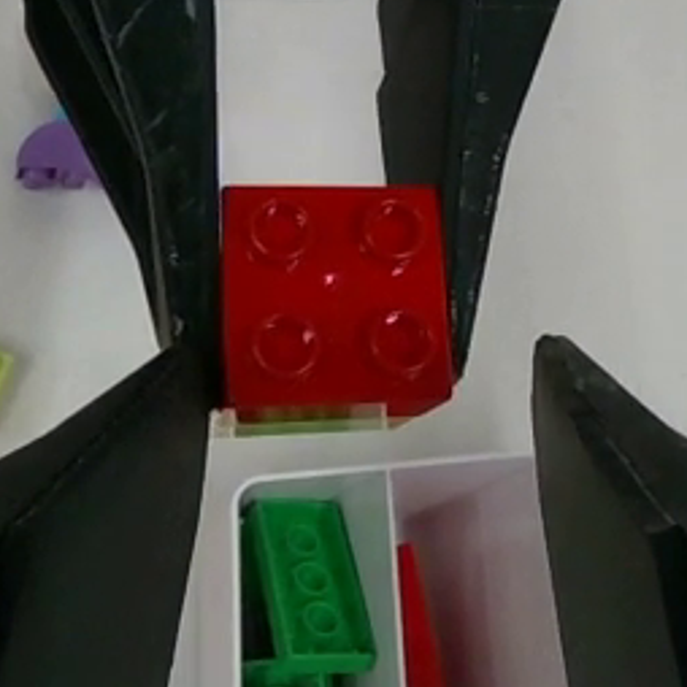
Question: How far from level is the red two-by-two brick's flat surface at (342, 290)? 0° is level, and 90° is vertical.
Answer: 10°

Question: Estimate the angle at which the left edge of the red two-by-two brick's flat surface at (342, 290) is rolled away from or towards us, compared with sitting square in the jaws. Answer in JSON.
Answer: {"direction": "towards", "degrees": 13}

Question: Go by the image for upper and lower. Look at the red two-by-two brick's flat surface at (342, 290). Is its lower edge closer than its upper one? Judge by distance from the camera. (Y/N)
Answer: Y

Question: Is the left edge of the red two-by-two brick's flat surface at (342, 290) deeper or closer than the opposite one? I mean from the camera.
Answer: closer

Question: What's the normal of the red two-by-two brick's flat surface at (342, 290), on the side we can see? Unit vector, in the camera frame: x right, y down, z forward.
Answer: [0.16, -0.18, -0.97]

